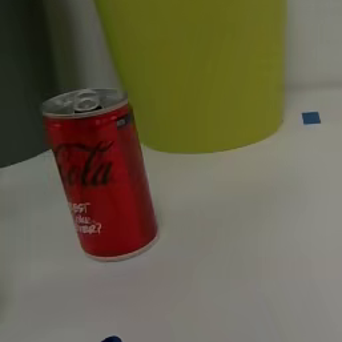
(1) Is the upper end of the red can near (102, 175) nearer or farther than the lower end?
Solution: nearer
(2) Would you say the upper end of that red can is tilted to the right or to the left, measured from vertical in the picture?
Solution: left
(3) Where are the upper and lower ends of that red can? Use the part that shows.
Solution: (81, 90) and (123, 258)
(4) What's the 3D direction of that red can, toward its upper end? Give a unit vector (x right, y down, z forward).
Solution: (-0.16, -0.90, -0.40)
